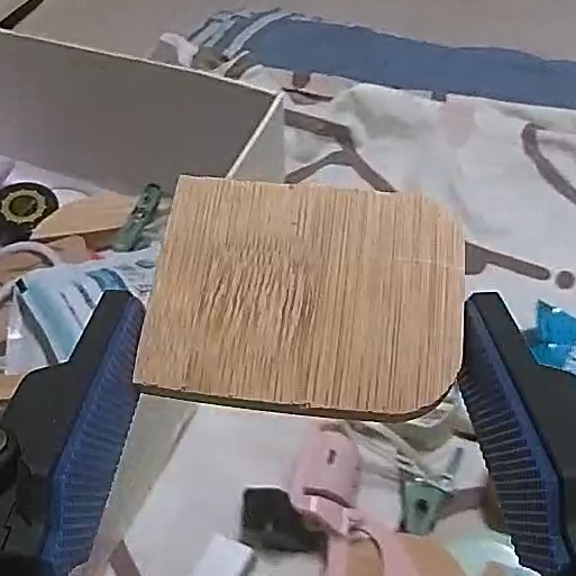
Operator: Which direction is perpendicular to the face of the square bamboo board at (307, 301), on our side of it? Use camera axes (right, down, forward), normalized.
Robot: (-0.10, -0.37, -0.92)
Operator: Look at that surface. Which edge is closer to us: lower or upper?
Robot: The lower edge
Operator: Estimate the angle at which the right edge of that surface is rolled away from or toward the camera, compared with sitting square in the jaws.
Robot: Toward the camera by 5°
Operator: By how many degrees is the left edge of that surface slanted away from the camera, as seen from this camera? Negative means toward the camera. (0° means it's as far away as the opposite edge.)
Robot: 5
